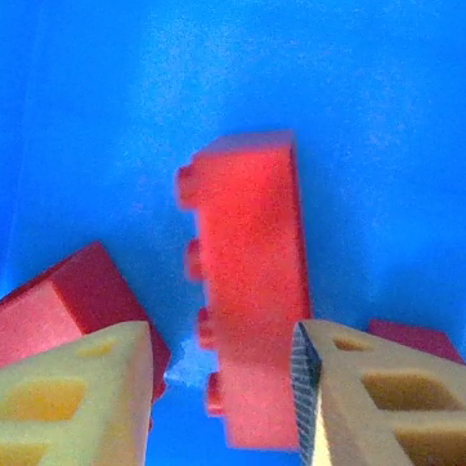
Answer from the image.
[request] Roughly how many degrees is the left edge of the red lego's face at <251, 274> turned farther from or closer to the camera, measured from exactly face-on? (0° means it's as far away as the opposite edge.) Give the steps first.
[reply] Normal (right, down, forward): x=-0.05, y=0.24, z=-0.97
Result: farther by 1 degree
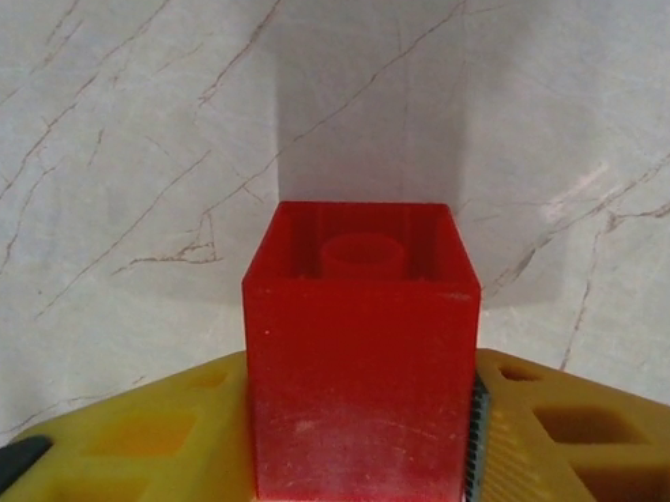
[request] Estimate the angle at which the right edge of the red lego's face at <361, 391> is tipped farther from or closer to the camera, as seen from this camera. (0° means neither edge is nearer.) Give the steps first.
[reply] Normal (right, down, forward): x=-0.04, y=0.41, z=-0.91
Result: 0 degrees
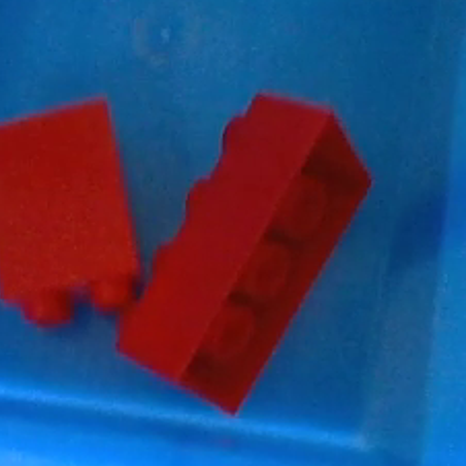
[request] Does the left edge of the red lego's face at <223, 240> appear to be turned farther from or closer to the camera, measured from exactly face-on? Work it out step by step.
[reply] Normal (right, down, forward): x=-0.27, y=-0.38, z=-0.89
Result: farther
